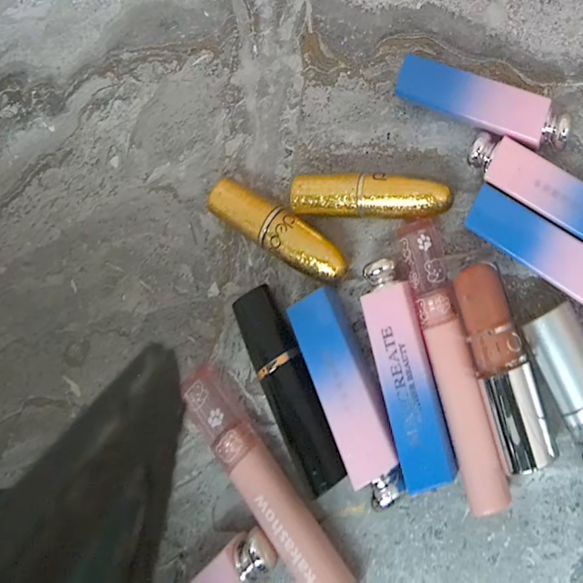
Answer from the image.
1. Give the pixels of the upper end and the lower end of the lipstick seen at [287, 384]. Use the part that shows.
[249, 291] and [329, 488]
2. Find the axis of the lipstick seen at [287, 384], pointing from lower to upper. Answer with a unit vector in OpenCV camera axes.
(-0.46, -0.88, 0.15)
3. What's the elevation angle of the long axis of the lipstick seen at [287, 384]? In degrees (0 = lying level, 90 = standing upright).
1 degree.
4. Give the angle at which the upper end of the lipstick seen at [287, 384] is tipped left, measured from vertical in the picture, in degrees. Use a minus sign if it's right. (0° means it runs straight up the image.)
22
